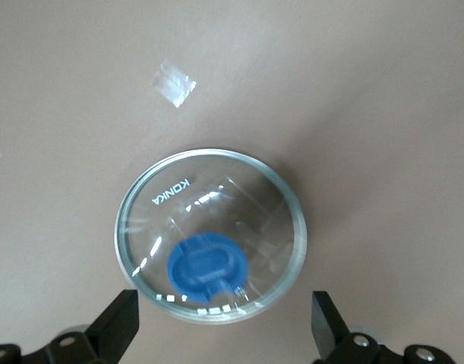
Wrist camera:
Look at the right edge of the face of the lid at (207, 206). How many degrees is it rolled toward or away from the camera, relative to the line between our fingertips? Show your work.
Normal (right, down, forward): [-0.02, 0.24, -0.97]
Line between the fingertips: [1.00, -0.02, -0.05]
Result: Away from the camera by 1 degree

